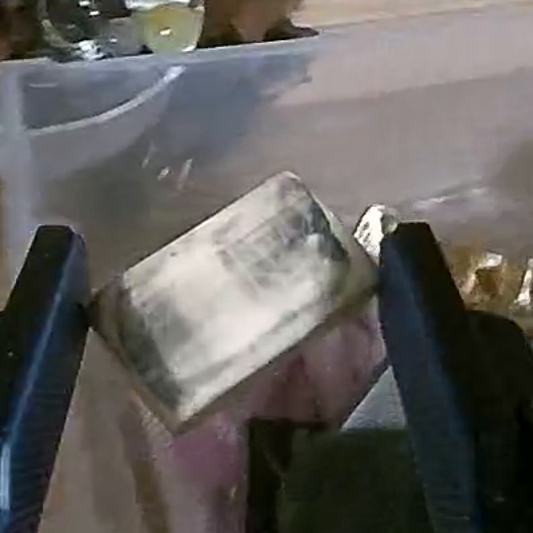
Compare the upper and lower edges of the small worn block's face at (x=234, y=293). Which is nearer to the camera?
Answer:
lower
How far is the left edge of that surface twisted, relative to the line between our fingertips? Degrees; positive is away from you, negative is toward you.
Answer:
3
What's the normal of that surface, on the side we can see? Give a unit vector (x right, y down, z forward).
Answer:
x=0.00, y=-0.38, z=-0.92
